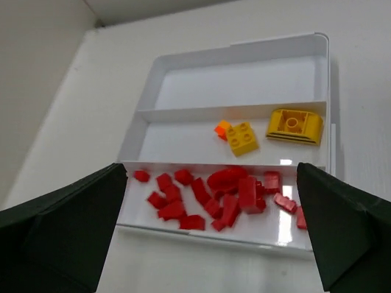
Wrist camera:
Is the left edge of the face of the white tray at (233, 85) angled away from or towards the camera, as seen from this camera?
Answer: away
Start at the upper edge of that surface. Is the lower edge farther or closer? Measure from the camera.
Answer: closer
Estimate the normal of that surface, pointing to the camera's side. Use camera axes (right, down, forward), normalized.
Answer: x=-0.40, y=-0.45, z=-0.80
